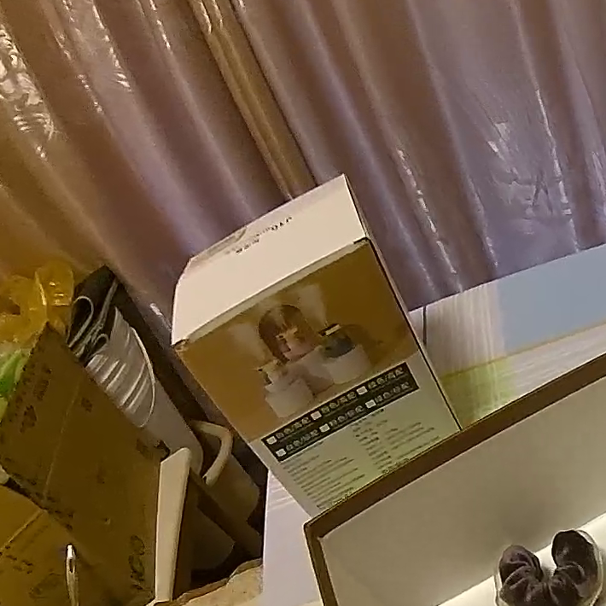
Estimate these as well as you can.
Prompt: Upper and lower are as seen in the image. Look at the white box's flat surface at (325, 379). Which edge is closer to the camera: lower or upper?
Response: The upper edge

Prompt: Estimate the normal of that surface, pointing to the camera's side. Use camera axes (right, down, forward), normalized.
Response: [0.08, 0.46, -0.88]

